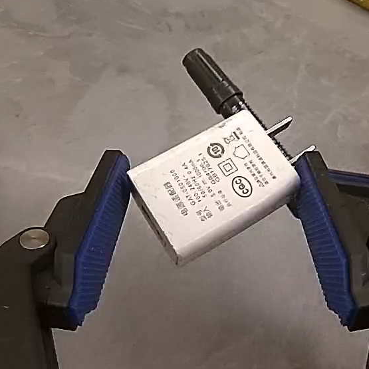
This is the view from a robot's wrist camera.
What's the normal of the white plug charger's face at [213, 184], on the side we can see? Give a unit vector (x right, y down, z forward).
(-0.01, -0.35, -0.94)

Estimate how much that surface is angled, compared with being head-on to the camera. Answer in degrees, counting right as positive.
3

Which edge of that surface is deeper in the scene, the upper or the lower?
Upper.

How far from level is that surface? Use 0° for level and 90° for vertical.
15°.

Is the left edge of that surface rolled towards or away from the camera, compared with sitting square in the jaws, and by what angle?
Towards by 2°.

